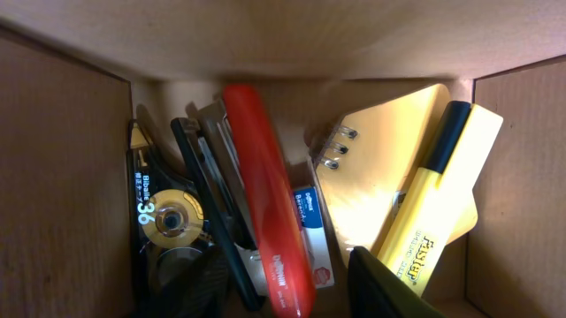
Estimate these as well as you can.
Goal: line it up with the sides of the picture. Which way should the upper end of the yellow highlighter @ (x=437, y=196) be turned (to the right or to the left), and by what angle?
turn it 25 deg left
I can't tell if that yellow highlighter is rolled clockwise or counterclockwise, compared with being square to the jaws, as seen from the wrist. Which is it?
CW
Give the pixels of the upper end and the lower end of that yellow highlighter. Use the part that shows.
(x=479, y=105) and (x=397, y=282)
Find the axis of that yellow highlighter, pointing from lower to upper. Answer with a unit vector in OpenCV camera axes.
(0.37, -0.92, -0.10)
